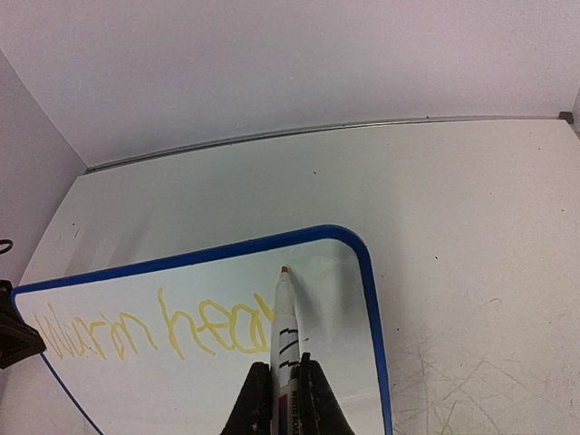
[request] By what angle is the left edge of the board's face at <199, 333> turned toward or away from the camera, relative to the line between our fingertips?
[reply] 8° away
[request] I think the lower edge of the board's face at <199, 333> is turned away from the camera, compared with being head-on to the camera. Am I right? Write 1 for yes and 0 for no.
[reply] 1
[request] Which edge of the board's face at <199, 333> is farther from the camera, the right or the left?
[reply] left
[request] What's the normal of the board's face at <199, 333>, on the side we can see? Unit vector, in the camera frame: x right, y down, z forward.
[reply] x=-0.12, y=0.29, z=-0.95
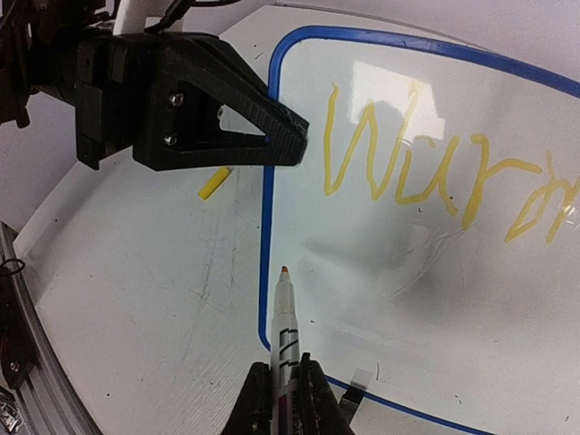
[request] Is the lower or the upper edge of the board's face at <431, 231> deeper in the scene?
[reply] lower
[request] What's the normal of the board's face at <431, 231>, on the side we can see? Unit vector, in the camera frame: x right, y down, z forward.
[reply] x=-0.49, y=0.38, z=-0.78
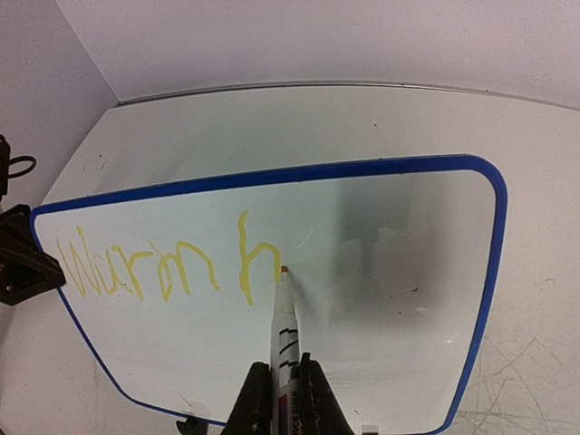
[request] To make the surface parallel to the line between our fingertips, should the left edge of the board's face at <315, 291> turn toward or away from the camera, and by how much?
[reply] turn it 13° toward the camera
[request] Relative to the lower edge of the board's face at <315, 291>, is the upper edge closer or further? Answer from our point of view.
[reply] closer
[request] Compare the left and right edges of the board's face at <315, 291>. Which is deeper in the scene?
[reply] left
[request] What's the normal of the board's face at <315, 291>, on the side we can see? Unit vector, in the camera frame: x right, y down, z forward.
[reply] x=-0.20, y=0.38, z=-0.90
